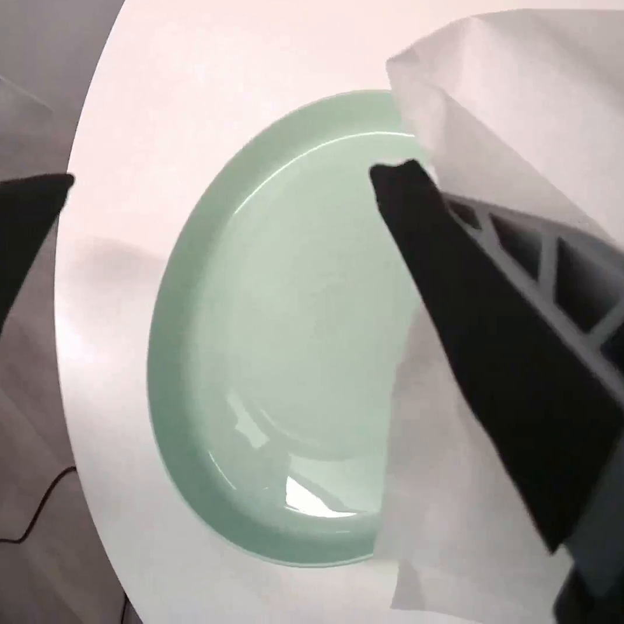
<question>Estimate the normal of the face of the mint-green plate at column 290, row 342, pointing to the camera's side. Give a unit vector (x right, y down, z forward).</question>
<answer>(-0.62, -0.21, -0.75)</answer>
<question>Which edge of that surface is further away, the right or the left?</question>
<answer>left</answer>
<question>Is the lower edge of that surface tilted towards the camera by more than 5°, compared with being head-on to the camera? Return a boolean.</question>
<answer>true</answer>
